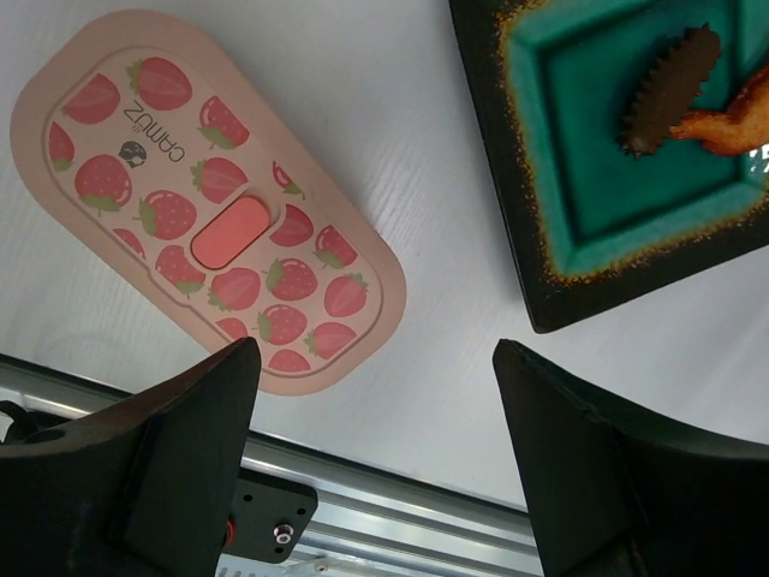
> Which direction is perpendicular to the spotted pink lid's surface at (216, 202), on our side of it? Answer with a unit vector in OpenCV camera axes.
[0.17, 0.32, -0.93]
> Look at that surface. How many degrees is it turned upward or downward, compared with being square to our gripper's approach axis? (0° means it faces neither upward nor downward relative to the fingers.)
up by 30 degrees
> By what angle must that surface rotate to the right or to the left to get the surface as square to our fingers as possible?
turn it left by 11 degrees
